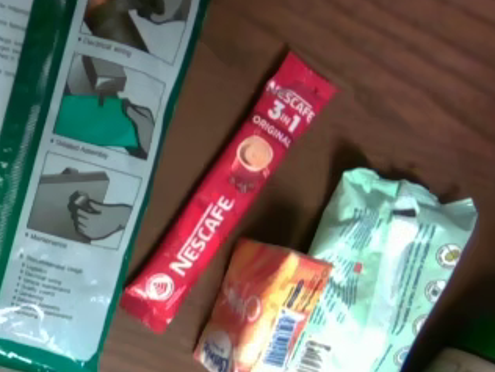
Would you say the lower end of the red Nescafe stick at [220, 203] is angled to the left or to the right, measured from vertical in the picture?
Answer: Left.
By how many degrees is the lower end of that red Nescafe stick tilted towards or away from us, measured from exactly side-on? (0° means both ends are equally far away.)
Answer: Towards by 9°.
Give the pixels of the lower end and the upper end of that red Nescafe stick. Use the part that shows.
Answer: [140, 321] and [313, 65]
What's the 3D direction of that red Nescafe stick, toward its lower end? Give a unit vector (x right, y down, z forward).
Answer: [-0.52, 0.83, -0.20]
